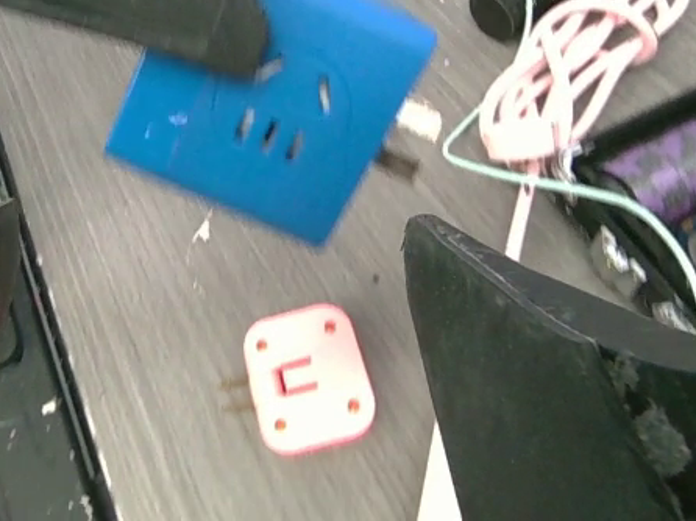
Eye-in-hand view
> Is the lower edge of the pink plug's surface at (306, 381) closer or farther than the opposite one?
closer
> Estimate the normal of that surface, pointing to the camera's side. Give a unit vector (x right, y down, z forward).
x=-0.07, y=-0.40, z=-0.91
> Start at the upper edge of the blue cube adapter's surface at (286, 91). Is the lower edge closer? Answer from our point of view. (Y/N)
N
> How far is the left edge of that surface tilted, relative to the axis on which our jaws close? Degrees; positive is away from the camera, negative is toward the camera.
4
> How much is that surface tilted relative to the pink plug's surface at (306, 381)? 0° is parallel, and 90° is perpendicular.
52 degrees
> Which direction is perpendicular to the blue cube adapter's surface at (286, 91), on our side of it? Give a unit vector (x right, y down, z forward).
x=0.10, y=0.46, z=-0.88
